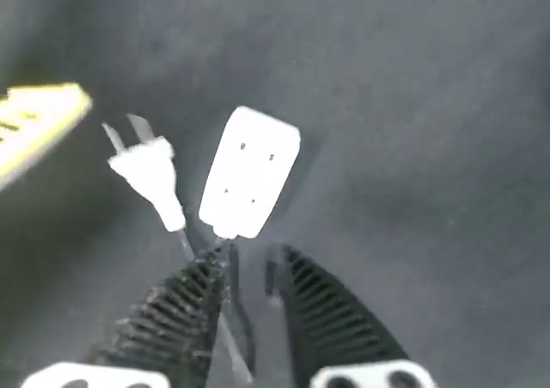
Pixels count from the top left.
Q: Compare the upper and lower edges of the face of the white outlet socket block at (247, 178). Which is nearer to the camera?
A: Upper.
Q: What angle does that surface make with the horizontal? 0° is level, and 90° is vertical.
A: 5 degrees.
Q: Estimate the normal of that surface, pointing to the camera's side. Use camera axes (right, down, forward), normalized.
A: [0.00, 0.36, -0.93]
